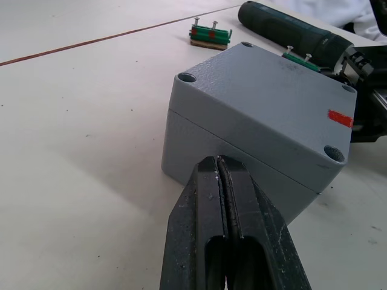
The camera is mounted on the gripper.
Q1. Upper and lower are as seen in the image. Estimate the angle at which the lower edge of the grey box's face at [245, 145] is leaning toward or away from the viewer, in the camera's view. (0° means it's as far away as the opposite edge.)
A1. 29 degrees away

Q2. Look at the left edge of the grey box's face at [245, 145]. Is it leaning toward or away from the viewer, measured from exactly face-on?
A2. away

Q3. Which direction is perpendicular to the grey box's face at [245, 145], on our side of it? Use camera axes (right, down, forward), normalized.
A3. x=-0.49, y=0.46, z=-0.74

